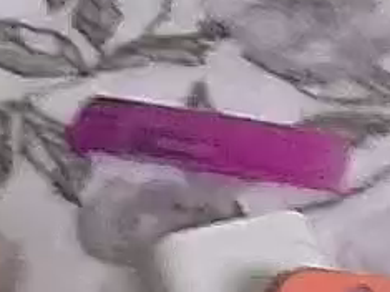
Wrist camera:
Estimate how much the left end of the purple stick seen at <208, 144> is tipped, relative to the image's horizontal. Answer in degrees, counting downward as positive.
-10
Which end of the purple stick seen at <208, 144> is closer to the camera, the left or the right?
the right end
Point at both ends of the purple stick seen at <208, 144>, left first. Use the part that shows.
<65, 122> and <350, 171>
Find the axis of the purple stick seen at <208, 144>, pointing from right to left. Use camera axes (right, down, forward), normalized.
x=-0.96, y=-0.17, z=0.24
